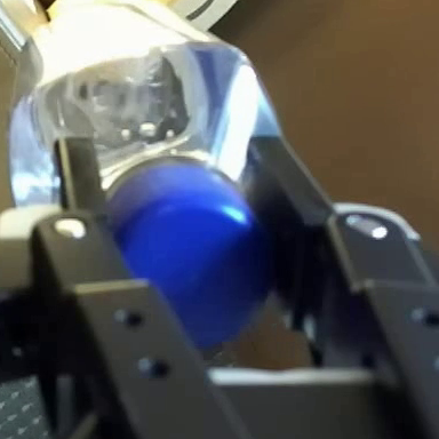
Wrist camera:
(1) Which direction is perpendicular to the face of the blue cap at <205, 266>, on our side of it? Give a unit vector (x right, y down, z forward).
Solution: x=0.32, y=0.25, z=-0.91
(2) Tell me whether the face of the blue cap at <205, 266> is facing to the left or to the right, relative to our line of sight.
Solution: to the right
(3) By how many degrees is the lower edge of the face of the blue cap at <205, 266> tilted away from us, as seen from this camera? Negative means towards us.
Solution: 19
